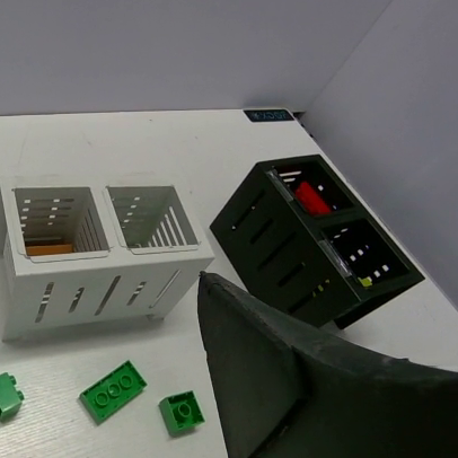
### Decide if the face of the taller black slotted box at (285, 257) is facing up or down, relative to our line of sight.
Down.

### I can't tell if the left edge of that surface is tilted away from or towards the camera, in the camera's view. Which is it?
Away.

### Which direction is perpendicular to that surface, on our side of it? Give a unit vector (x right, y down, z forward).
[-0.74, 0.16, -0.65]

